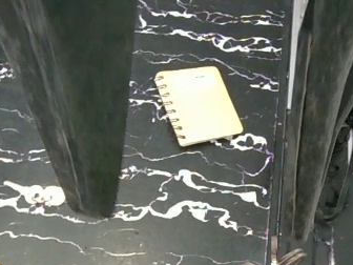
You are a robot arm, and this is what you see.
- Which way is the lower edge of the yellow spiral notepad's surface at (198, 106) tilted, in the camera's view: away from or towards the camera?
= Towards.
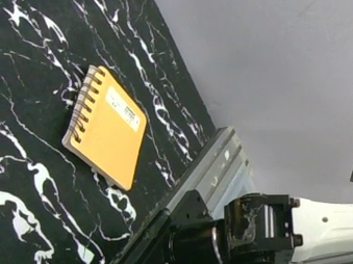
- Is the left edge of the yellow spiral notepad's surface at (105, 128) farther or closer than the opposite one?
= Closer.
